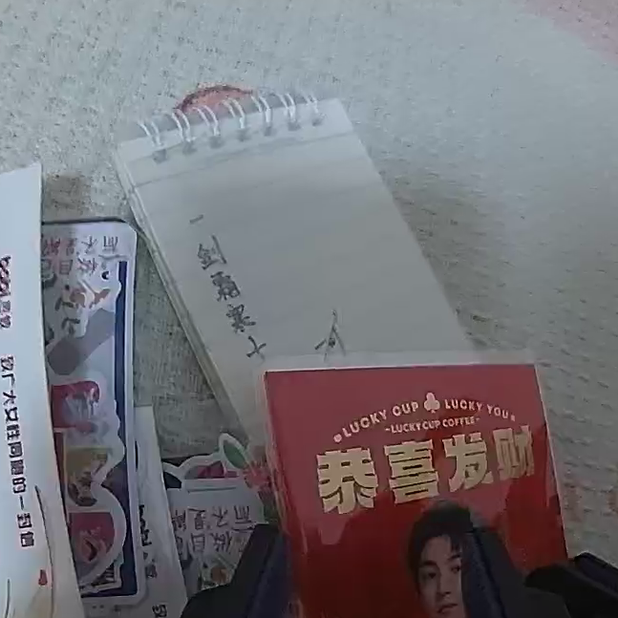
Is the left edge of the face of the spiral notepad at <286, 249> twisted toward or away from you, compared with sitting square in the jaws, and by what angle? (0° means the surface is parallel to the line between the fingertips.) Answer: 28° toward me
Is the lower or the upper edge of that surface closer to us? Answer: The lower edge
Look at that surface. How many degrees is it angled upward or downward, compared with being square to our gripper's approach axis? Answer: 28° upward
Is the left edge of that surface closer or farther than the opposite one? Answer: Closer
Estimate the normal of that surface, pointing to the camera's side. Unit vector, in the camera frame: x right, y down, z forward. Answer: [0.37, -0.32, -0.87]
